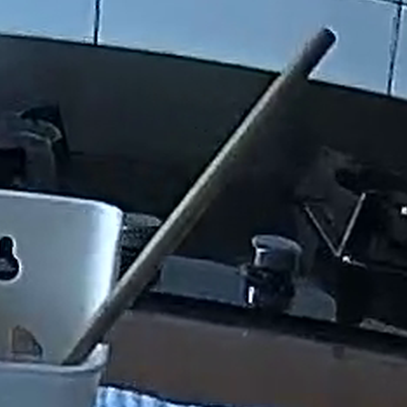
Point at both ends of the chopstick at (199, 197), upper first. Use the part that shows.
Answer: (328, 29) and (67, 365)
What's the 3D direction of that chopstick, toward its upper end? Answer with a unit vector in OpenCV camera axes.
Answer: [0.62, -0.78, 0.09]
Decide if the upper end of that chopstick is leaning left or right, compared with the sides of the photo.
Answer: Right.
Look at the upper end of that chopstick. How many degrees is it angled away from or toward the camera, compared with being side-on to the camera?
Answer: Away from the camera by 6 deg.
